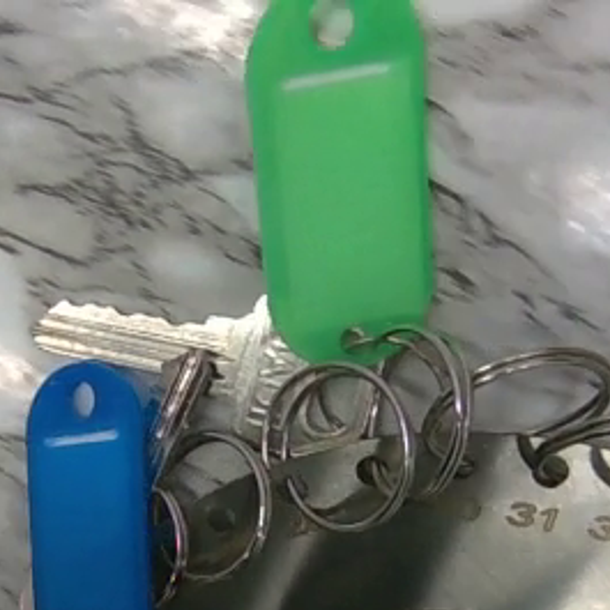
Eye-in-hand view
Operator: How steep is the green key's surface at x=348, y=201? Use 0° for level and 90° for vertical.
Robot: 7 degrees
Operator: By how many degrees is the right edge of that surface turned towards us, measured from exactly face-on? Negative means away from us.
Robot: -4
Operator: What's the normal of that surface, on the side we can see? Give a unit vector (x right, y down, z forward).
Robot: x=0.03, y=0.07, z=-1.00
